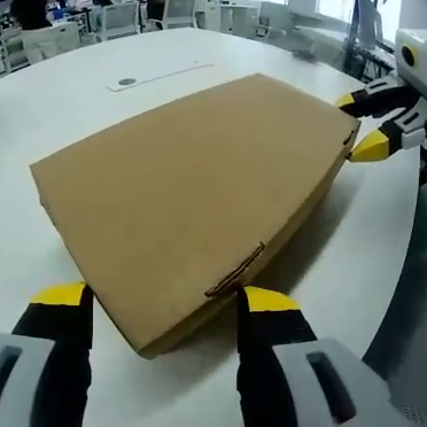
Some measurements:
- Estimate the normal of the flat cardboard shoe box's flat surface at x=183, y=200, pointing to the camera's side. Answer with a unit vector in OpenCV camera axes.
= (0.09, -0.62, -0.78)
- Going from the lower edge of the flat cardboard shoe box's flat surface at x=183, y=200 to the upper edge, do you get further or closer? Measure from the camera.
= Further.
